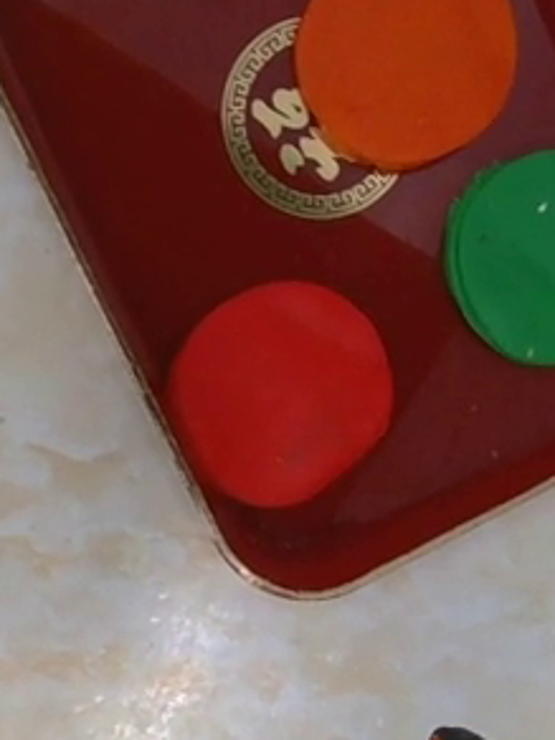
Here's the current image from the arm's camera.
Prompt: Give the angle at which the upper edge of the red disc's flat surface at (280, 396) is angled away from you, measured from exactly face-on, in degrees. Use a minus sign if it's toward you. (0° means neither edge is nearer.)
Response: 6

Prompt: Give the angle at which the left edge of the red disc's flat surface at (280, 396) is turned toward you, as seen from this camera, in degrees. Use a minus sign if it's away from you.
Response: 14

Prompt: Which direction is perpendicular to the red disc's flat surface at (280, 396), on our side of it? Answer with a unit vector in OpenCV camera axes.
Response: [0.23, -0.13, -0.96]

